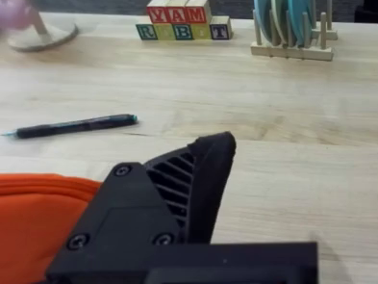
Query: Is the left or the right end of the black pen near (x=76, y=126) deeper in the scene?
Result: Left.
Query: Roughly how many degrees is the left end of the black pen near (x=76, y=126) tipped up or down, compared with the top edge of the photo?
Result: Down by 8°.
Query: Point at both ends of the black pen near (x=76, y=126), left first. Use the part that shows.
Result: (x=2, y=136) and (x=137, y=118)
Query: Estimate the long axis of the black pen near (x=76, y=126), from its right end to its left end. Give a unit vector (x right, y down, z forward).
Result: x=-0.97, y=0.14, z=0.19
